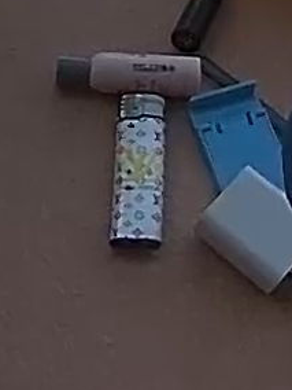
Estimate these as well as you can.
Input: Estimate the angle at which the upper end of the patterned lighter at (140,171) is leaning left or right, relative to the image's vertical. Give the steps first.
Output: Ends: upper (142,92); lower (136,249)
Result: 2° right.
